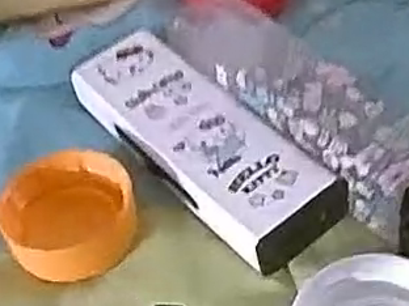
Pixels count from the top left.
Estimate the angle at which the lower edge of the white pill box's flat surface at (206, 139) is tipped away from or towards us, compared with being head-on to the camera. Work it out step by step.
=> Normal (right, down, forward): [-0.19, -0.67, -0.72]
Result: towards us by 44°
